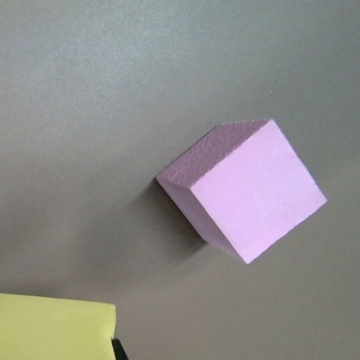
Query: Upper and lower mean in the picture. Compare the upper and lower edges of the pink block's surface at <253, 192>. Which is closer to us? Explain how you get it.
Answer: Normal (right, down, forward): [0.38, 0.12, -0.92]
Result: The upper edge.
